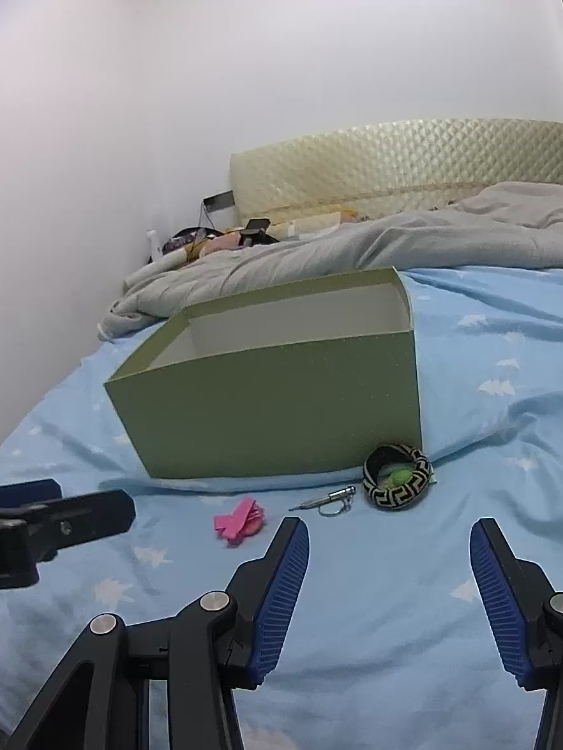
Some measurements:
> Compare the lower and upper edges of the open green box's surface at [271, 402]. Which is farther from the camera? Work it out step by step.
Normal (right, down, forward): [-0.20, 0.41, -0.89]
Result: Lower.
